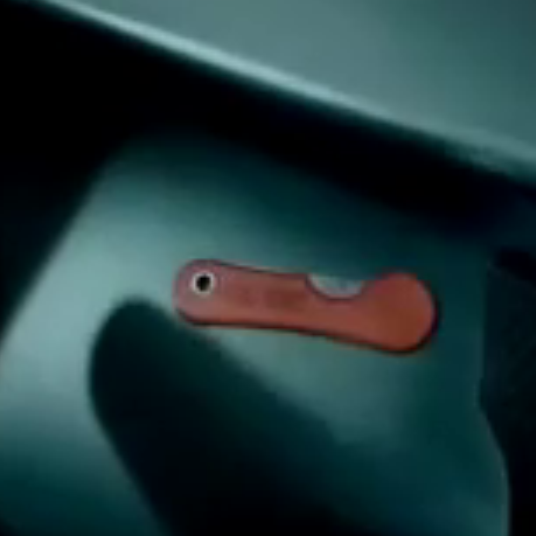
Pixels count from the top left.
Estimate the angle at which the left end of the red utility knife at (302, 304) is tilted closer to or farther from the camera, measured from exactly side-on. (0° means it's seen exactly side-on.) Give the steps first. Ends: left (172, 284); right (436, 317)
Axis, right to left (right, down, forward): (-0.98, -0.13, 0.13)
Result: 4° farther from the camera
